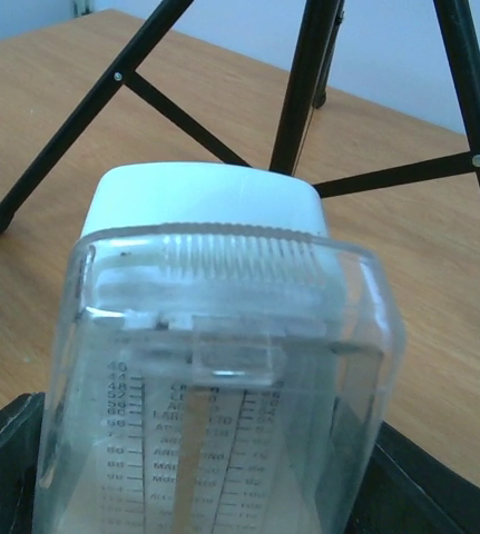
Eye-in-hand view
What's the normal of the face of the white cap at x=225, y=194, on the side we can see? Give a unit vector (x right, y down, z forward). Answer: [0.16, -0.60, -0.78]
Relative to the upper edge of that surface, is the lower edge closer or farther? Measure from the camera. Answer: closer
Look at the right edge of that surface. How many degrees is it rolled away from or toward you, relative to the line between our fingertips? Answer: away by 3 degrees
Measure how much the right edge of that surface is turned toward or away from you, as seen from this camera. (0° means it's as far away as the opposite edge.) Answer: away by 10 degrees
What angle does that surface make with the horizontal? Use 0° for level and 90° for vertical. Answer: 6 degrees
